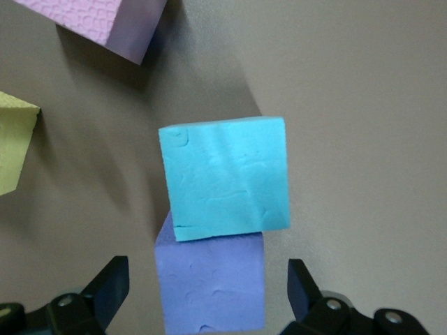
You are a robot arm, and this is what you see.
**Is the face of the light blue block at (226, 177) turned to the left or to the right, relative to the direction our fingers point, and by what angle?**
to the right by 1°

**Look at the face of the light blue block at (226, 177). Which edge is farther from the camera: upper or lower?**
the lower edge

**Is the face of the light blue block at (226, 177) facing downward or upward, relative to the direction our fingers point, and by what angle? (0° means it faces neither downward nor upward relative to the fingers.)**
downward by 6°

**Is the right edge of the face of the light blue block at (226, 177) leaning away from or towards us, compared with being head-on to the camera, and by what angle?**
away from us by 1°

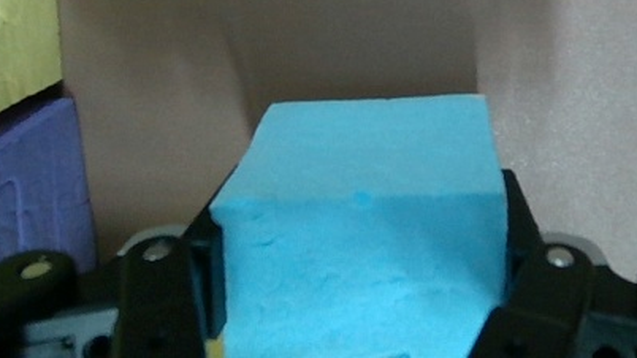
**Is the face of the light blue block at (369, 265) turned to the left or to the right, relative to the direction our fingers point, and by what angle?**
to the left by 1°

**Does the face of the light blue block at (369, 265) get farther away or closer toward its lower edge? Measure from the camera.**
farther away

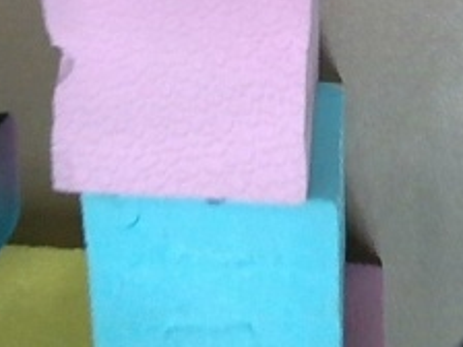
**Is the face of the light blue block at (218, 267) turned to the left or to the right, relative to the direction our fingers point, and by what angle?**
to the left by 4°

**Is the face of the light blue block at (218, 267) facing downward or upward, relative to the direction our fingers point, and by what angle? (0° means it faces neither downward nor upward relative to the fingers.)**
downward by 10°

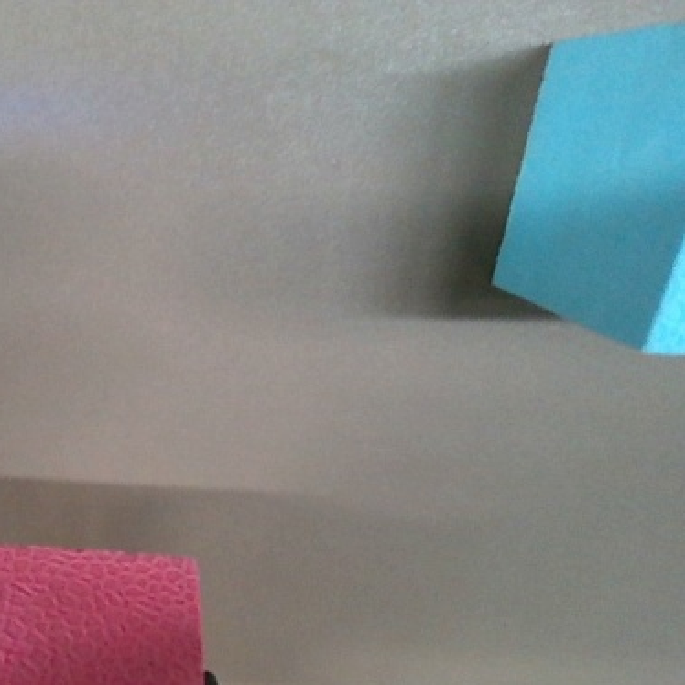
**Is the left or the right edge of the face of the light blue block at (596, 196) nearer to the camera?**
the right edge

